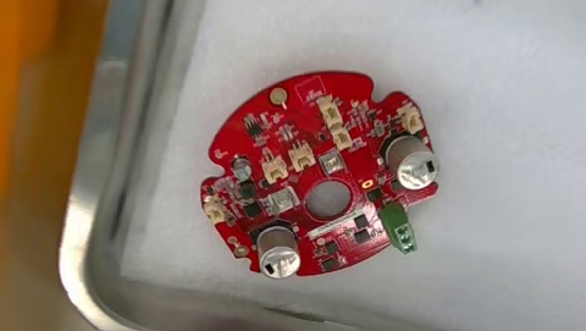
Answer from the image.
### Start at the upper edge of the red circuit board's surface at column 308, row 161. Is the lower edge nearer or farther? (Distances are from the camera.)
farther

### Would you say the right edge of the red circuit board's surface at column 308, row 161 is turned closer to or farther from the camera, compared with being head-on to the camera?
farther

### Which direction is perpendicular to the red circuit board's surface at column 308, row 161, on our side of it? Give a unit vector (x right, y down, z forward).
x=0.16, y=0.49, z=-0.86

